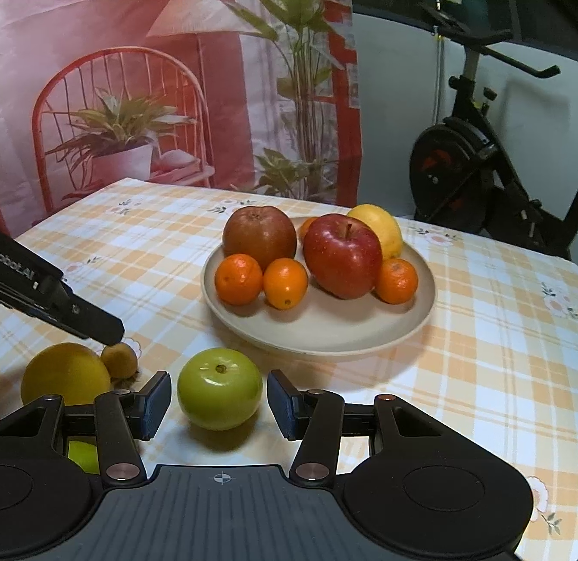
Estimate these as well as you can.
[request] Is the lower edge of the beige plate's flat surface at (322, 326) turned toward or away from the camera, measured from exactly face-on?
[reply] Toward.
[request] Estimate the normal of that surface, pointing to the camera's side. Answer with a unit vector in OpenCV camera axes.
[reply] (-0.01, -0.81, -0.58)
